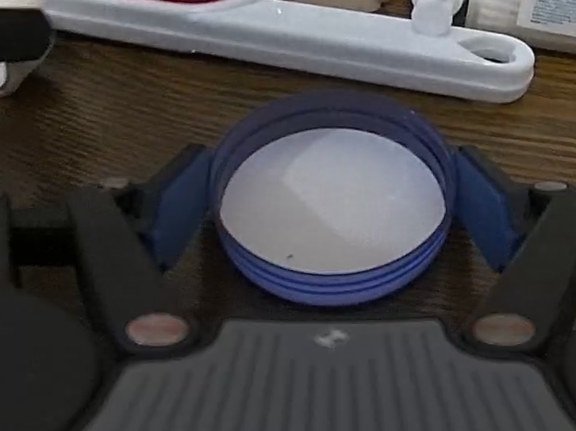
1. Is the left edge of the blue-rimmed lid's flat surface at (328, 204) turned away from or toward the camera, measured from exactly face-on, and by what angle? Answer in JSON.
{"direction": "away", "degrees": 5}
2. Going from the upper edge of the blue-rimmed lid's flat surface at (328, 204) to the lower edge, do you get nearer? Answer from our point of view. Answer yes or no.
Yes.
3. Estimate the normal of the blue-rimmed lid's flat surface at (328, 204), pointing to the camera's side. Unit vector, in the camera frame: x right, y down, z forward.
x=-0.12, y=-0.55, z=-0.83
